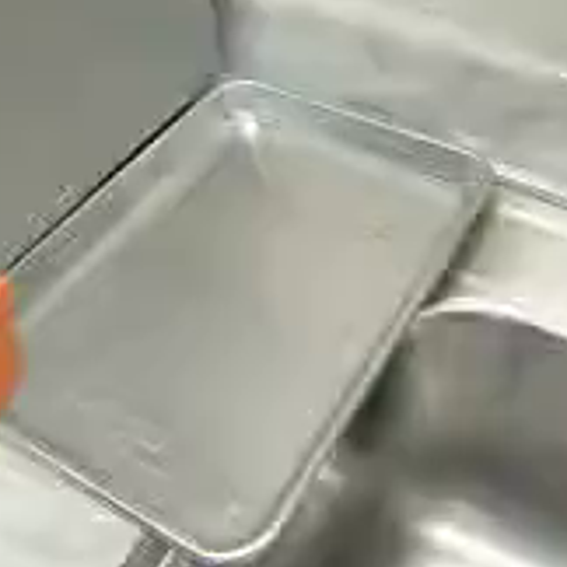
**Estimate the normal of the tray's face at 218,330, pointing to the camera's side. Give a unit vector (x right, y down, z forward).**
(-0.07, -0.66, -0.75)

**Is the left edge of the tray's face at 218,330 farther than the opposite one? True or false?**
True.

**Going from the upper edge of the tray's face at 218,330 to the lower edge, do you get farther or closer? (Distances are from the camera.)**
Closer.

